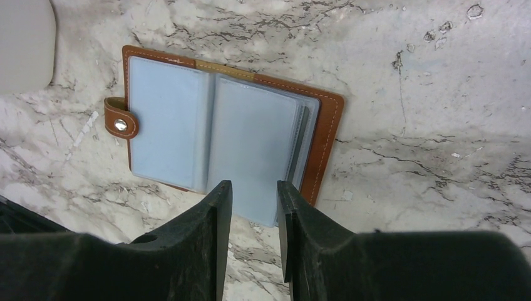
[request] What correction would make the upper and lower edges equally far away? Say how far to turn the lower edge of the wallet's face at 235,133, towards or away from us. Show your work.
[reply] Normal (right, down, forward): (-0.39, 0.34, -0.85)
Result: Turn it 19 degrees towards us.
